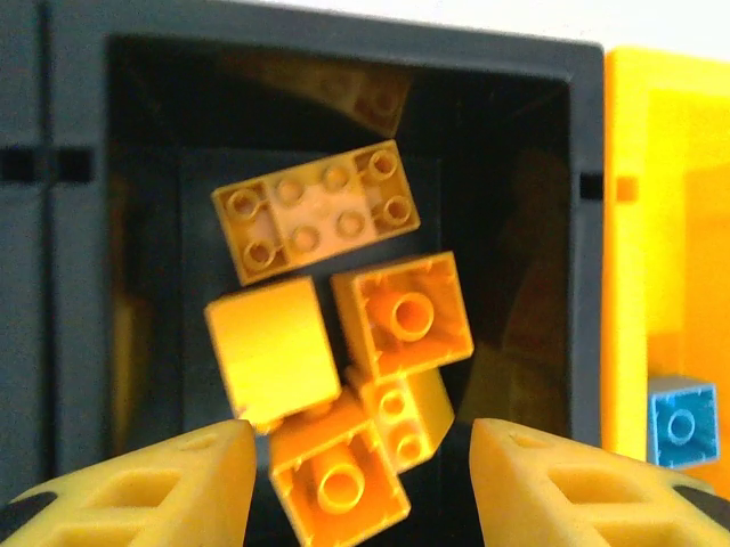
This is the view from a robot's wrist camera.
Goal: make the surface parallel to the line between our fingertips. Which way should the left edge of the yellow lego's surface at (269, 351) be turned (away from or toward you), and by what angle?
turn it away from me by 13 deg
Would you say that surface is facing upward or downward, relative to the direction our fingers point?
up
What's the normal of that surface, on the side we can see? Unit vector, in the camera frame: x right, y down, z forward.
[0.23, 0.02, -0.97]
